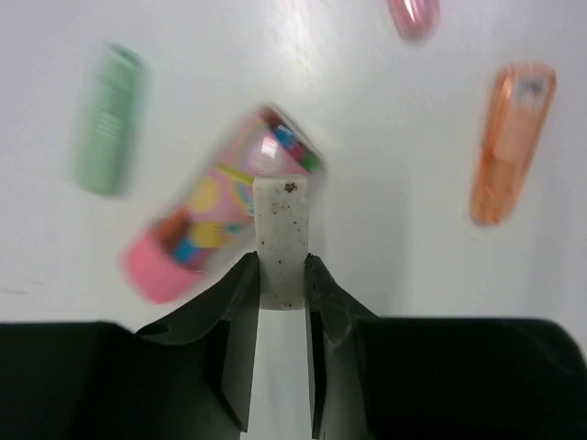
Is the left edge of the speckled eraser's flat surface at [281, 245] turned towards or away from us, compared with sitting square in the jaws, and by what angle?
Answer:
4 degrees towards
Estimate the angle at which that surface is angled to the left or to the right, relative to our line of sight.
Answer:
2 degrees right
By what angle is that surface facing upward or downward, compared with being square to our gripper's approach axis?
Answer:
27 degrees up
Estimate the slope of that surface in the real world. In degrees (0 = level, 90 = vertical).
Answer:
13 degrees
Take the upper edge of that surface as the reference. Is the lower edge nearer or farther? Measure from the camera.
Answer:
farther
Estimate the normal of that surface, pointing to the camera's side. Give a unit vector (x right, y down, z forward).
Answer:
(0.07, 0.39, -0.92)
